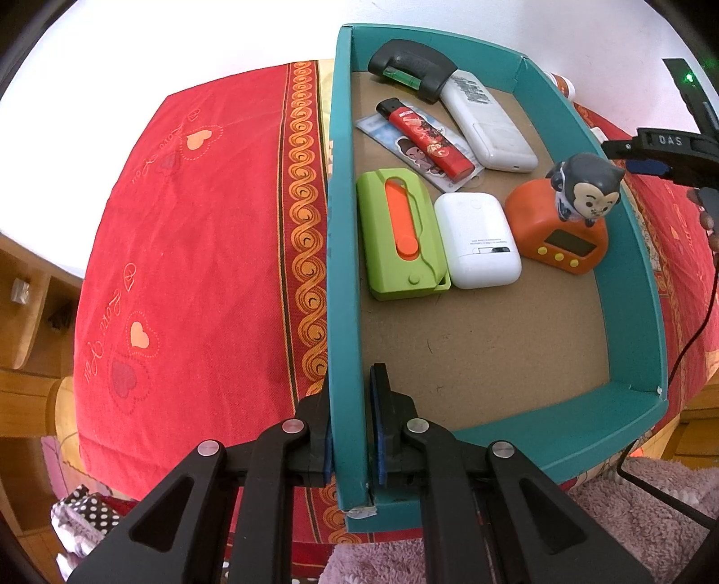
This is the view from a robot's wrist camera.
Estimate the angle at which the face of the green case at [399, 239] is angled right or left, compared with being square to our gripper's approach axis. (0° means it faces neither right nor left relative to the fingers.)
Left by 2°
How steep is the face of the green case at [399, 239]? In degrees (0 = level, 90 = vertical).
2°
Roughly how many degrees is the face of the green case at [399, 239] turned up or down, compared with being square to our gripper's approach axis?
Up by 29°
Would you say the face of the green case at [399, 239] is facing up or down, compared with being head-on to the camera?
Up
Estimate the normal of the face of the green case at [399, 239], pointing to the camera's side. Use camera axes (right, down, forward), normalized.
x=-0.02, y=-0.27, z=-0.96
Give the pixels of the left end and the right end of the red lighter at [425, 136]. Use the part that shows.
[382, 99] and [466, 177]
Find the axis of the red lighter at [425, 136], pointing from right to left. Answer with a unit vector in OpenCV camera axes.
x=-0.55, y=-0.81, z=0.20
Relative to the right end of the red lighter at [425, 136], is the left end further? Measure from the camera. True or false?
True
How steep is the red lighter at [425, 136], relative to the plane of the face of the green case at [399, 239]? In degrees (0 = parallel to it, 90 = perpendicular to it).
2°
